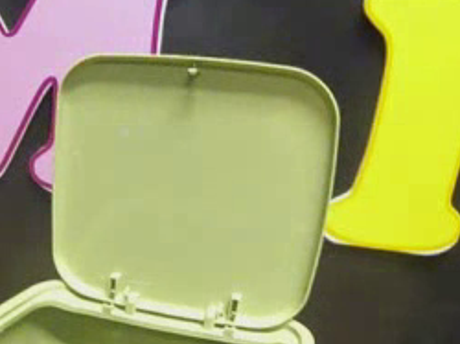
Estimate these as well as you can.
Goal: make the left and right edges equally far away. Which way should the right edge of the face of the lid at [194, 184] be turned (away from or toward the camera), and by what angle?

turn it 14 degrees away from the camera

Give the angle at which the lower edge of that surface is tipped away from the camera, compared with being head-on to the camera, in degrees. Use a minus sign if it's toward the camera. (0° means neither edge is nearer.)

13

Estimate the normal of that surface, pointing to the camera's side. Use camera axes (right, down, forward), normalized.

(-0.17, 0.20, -0.97)

